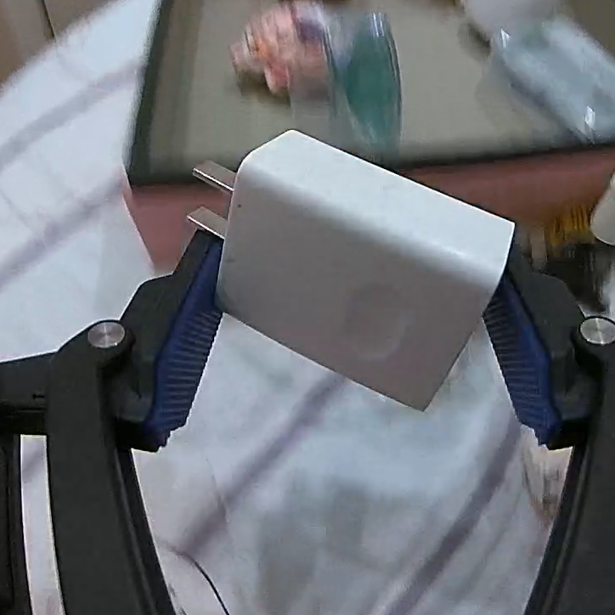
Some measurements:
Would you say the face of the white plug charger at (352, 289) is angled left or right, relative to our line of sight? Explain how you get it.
Normal (right, down, forward): (-0.42, 0.61, -0.68)
Result: left
